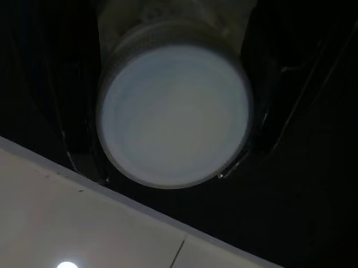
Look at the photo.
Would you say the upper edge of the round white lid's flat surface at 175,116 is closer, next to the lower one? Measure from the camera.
Yep.

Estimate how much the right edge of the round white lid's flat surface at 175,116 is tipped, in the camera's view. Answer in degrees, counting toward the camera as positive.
-7

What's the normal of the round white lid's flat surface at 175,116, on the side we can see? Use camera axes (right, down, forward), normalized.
(0.11, 0.38, -0.92)

